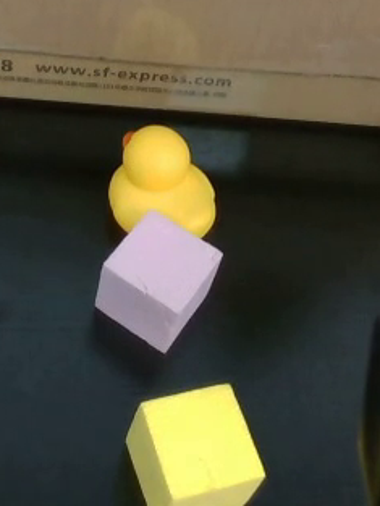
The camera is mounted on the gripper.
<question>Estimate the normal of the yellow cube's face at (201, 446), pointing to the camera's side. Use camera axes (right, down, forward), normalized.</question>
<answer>(0.17, -0.51, -0.84)</answer>
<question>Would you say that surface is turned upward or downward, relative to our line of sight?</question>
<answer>Up</answer>
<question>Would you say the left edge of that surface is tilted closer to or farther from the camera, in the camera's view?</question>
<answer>Closer</answer>
